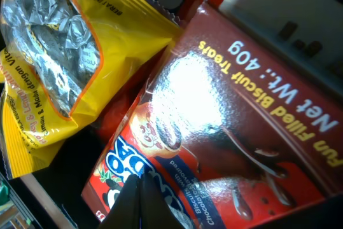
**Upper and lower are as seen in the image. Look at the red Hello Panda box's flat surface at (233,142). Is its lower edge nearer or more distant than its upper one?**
more distant

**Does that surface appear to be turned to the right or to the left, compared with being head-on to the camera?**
to the left

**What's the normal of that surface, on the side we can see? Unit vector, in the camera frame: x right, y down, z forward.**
x=-0.51, y=0.29, z=-0.81

